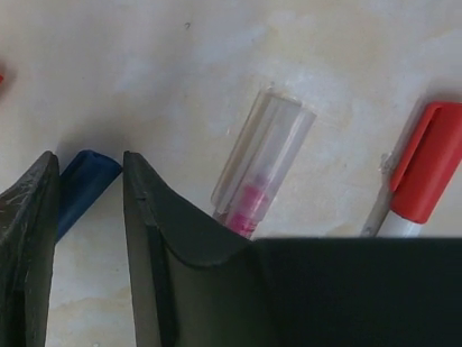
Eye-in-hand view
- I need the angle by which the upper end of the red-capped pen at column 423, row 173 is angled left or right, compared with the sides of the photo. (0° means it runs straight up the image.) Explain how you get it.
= Ends: upper column 451, row 101; lower column 396, row 243
Result: 21° right
